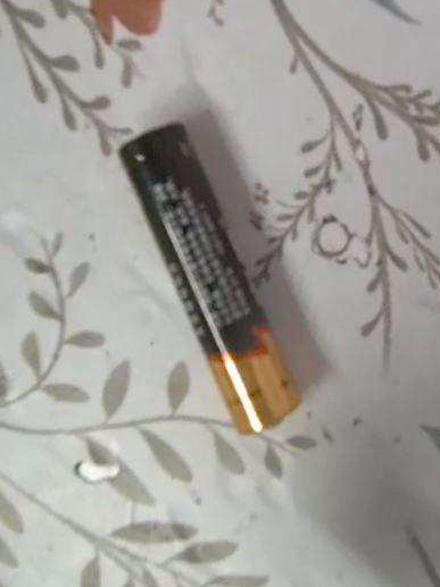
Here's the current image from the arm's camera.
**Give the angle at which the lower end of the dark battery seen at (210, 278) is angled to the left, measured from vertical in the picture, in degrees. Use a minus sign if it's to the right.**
-24

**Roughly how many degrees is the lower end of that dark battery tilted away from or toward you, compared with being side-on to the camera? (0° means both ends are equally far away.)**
2° away.

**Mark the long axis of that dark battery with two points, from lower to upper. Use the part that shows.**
(273, 423) and (147, 132)

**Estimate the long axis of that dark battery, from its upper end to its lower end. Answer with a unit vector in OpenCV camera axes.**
(0.42, 0.91, 0.06)

